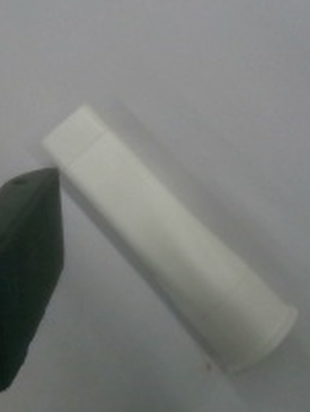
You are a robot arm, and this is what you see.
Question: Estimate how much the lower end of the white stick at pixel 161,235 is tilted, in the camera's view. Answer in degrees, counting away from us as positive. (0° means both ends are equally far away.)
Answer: -2

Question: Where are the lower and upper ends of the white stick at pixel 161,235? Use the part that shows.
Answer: 268,355 and 62,123

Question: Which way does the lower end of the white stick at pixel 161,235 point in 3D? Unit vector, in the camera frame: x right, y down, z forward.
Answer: [0.66, 0.74, -0.09]

